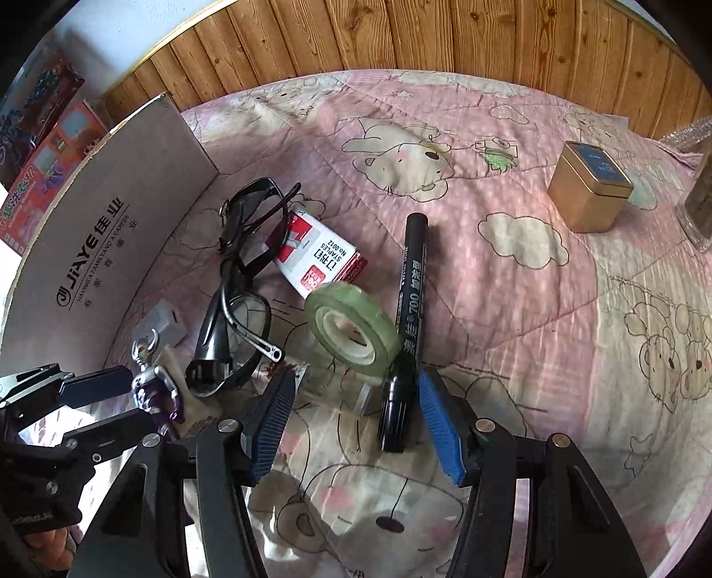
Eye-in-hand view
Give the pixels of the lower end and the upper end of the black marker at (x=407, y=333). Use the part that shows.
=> (x=391, y=452) and (x=416, y=212)
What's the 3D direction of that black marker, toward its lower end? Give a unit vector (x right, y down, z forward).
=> [-0.16, 0.88, -0.45]
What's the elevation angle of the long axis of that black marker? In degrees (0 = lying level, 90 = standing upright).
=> 1°
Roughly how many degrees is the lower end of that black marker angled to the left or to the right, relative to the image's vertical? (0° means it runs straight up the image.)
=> to the left by 6°
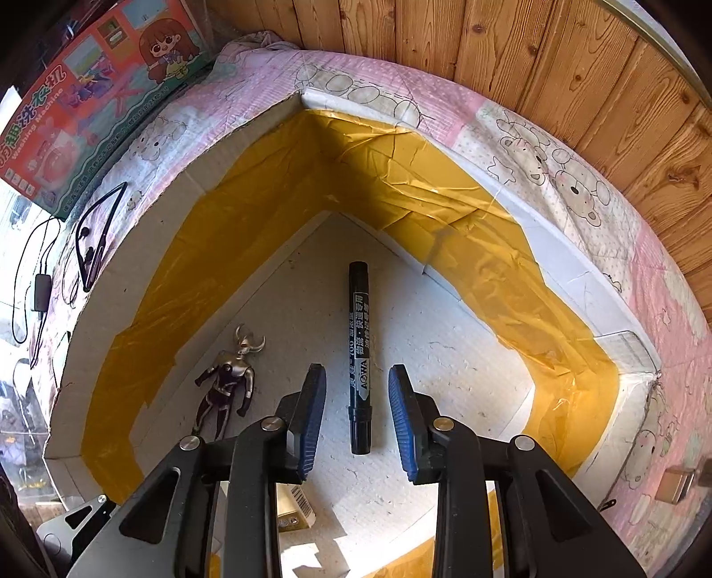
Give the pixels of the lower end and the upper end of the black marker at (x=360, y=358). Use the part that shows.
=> (x=362, y=455) and (x=357, y=261)
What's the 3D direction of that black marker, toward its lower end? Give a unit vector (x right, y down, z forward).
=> [0.03, 0.96, -0.28]
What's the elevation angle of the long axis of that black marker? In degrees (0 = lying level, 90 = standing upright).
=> 0°
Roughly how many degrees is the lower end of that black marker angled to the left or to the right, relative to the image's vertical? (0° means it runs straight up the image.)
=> to the right by 2°
